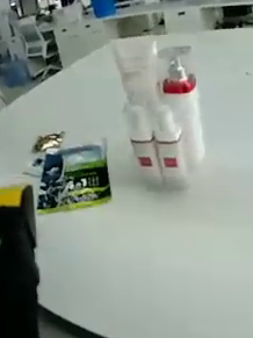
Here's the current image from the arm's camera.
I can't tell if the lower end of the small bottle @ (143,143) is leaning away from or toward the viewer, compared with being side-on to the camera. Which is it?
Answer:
away from the viewer
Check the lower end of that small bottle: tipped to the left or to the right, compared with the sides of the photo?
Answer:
to the right
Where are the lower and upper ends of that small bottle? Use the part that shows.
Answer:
(154,184) and (133,102)
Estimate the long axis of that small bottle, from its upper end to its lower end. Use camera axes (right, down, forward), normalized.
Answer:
[0.24, 0.80, 0.55]
